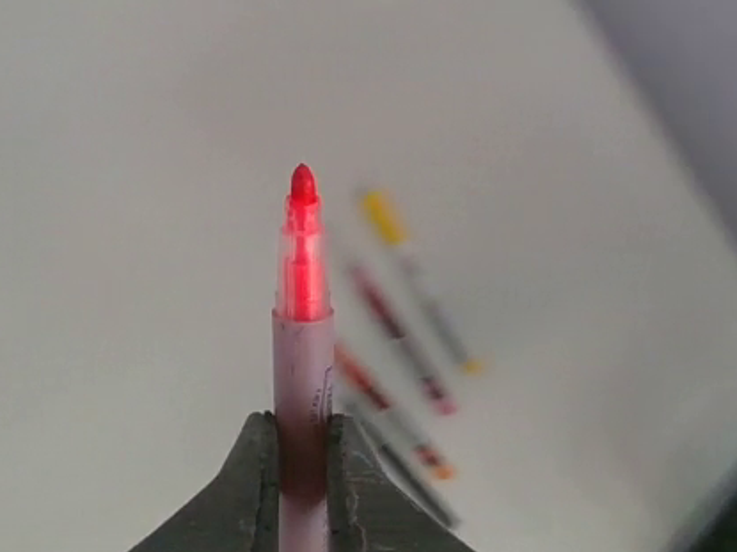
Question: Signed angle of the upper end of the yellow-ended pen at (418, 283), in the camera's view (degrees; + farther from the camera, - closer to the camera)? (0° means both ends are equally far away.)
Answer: 5

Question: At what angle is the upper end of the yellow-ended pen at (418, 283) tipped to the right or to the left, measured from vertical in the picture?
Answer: 28 degrees to the left

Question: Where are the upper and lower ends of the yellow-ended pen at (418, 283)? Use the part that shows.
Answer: (368, 190) and (468, 376)

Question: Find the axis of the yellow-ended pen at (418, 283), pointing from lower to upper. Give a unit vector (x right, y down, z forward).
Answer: (-0.47, -0.87, 0.12)

